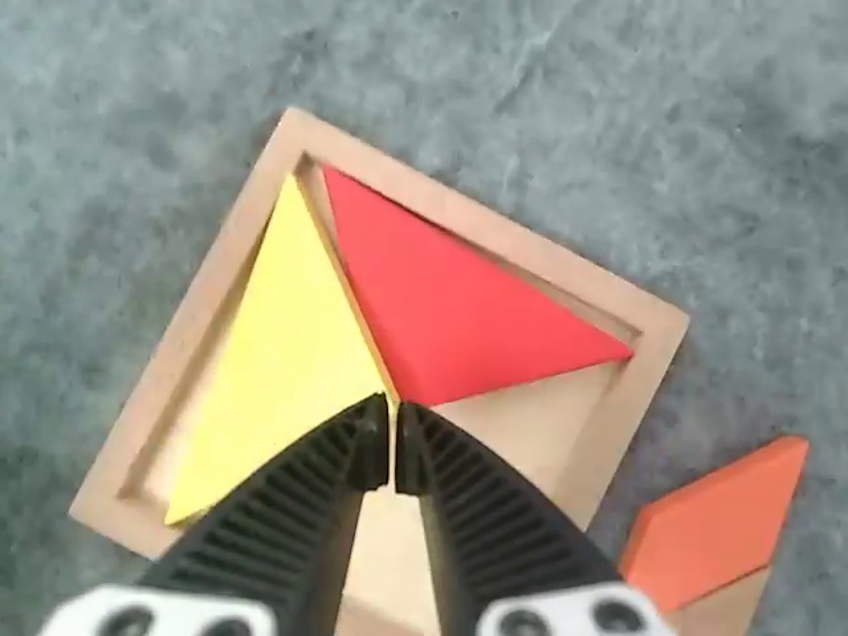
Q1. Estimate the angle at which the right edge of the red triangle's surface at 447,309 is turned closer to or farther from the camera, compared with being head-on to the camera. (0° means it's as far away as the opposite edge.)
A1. farther by 4 degrees

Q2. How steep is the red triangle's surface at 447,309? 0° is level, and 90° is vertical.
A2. 1 degree

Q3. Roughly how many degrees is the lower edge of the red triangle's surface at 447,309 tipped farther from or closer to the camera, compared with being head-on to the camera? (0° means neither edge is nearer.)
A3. closer by 3 degrees

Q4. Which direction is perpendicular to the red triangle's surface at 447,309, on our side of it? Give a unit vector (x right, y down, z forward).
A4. [0.02, -0.03, -1.00]

